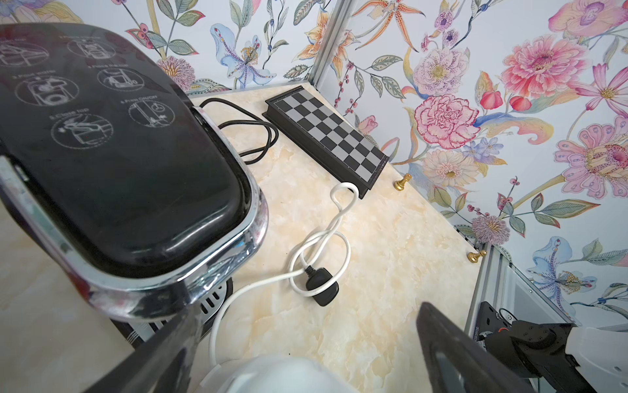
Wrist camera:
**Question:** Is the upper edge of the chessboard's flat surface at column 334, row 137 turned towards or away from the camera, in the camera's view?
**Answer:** away from the camera

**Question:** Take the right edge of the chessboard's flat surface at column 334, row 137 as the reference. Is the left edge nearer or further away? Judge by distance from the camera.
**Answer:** nearer

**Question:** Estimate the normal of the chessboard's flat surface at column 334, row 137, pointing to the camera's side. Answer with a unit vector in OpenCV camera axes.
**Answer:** [0.39, -0.56, -0.73]

